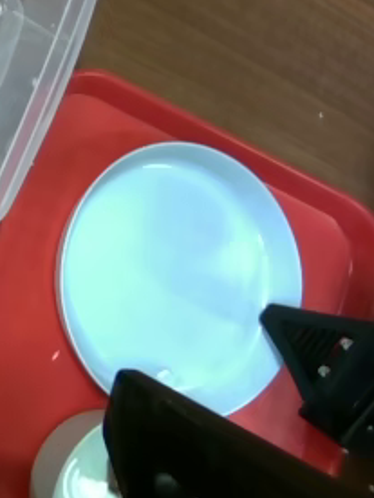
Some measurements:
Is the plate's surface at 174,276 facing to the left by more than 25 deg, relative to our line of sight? Nope.
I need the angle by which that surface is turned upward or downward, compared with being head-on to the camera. 3 deg downward.
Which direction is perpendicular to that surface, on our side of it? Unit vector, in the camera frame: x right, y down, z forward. [0.65, 0.00, -0.76]
